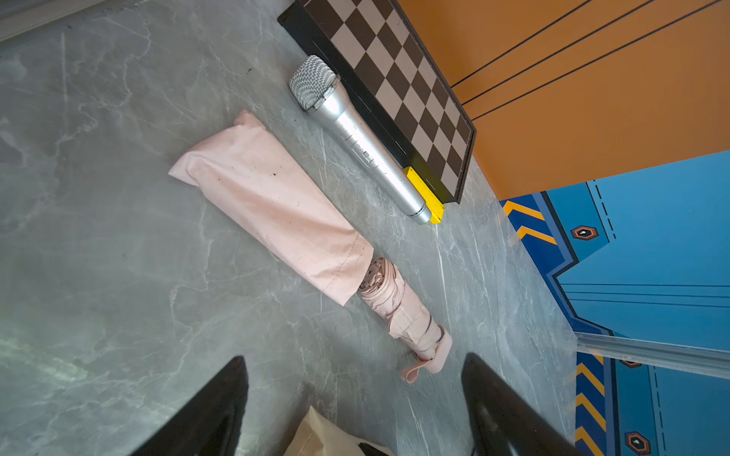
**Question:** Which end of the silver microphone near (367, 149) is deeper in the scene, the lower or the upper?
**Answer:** The lower end.

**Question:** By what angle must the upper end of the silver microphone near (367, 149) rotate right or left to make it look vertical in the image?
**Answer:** Turn it 40 degrees right.

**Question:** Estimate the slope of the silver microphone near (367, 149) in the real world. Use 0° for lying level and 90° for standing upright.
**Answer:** 5 degrees.

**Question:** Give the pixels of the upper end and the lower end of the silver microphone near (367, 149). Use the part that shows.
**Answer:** (299, 67) and (427, 222)

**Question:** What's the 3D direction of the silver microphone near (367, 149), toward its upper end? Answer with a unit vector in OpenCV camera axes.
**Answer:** [-0.63, -0.56, -0.54]

